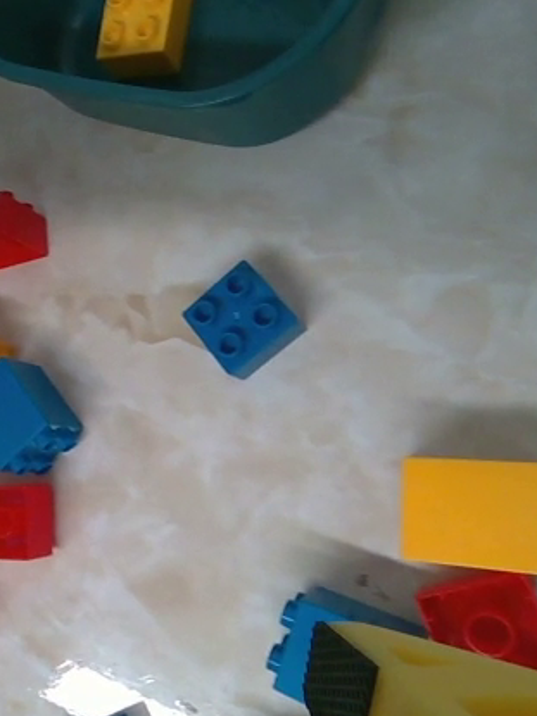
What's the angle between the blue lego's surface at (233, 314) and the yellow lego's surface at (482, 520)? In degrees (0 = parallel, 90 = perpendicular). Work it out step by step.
Normal (right, down, forward): [-0.21, -0.14, -0.97]
Other normal: [-0.24, -0.15, -0.96]
Result: 2 degrees
